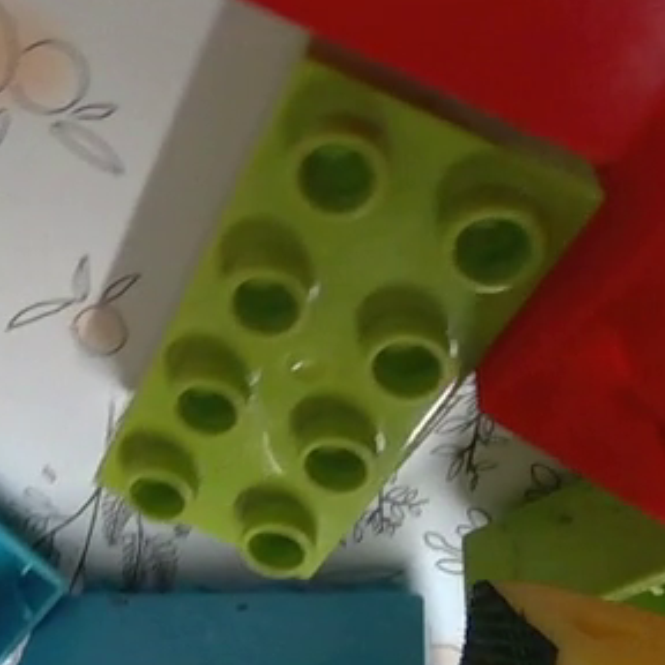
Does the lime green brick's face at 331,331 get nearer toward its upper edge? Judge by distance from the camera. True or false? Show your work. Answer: Normal (right, down, forward): [-0.09, 0.54, -0.84]
Result: True
